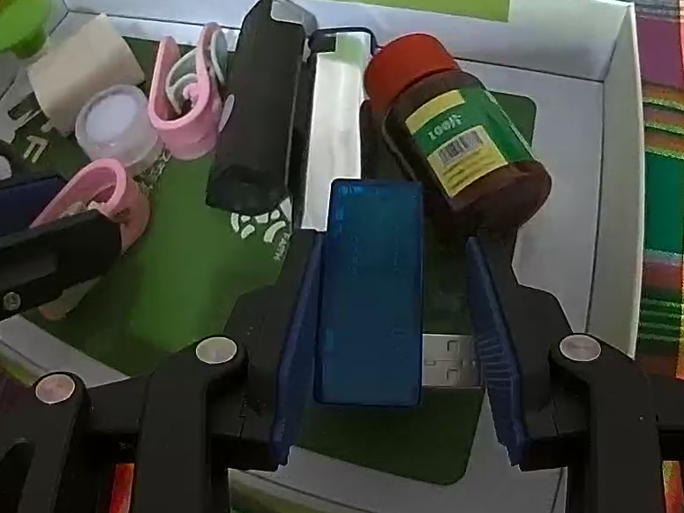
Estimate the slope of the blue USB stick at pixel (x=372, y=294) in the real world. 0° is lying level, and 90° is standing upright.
11°

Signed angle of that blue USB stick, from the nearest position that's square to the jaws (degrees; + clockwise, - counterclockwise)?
-2

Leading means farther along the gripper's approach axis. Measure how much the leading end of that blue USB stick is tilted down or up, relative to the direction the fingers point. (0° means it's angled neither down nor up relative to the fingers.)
up by 47°

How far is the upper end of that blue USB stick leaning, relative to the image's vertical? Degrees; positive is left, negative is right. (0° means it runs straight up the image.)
1

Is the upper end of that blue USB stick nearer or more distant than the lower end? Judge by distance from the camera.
more distant

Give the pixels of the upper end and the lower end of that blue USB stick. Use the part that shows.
(x=369, y=180) and (x=374, y=407)

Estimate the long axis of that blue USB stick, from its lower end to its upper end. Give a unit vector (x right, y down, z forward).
x=0.00, y=-0.97, z=0.23

